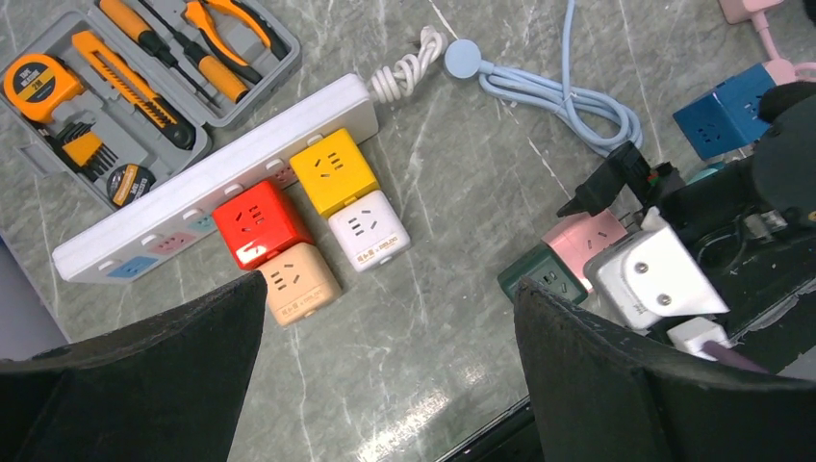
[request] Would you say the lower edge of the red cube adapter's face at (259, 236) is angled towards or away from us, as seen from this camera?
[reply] towards us
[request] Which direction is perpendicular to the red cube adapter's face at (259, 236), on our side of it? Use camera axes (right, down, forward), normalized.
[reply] [-0.02, -0.15, -0.99]
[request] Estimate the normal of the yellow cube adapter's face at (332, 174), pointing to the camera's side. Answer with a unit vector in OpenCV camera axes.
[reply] [-0.04, -0.14, -0.99]
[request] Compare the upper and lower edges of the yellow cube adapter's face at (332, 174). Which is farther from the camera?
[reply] the upper edge
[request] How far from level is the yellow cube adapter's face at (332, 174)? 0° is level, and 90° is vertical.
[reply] 5 degrees
